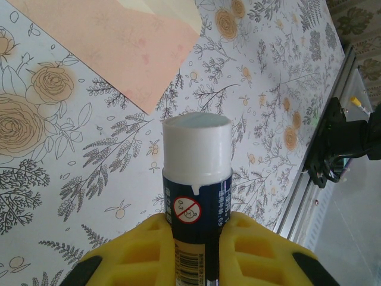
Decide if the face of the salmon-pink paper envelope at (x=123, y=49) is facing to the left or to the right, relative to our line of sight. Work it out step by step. Normal (right, down, forward): (0.61, -0.05, -0.79)
Result: To the right
